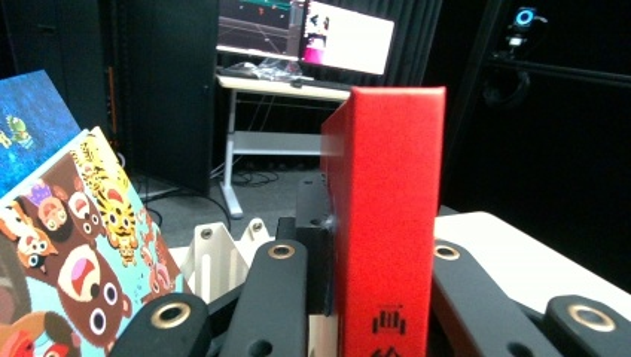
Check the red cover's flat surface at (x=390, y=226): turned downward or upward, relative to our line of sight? Down
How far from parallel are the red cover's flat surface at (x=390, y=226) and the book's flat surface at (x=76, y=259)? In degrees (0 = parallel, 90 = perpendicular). 80°
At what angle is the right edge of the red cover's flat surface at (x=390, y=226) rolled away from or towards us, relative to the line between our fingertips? 1° towards
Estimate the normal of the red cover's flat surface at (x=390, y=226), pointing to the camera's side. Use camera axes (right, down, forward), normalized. (-0.01, 0.14, -0.99)
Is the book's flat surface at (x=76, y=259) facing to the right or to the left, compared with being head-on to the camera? Right
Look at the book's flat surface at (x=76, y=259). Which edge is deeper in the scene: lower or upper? Upper
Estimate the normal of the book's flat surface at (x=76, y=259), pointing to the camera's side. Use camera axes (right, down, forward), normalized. (0.94, -0.32, 0.12)
